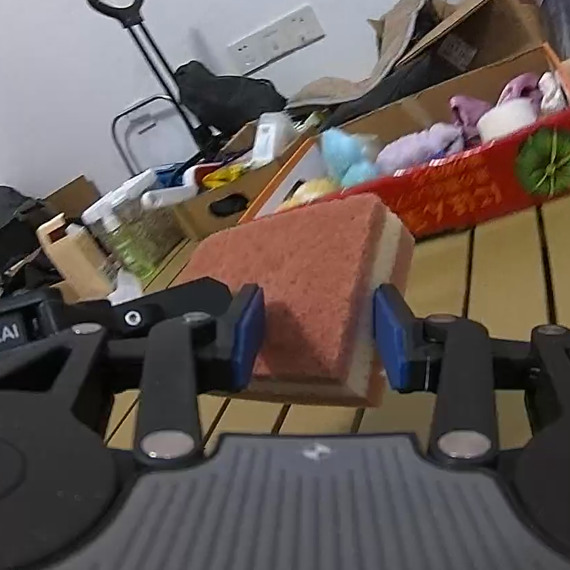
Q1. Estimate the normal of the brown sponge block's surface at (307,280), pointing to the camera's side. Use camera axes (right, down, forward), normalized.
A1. x=-0.55, y=-0.53, z=-0.65

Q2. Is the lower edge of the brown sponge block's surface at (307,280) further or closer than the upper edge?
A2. closer

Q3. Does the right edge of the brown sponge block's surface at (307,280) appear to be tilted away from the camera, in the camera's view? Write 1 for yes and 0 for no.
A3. 0

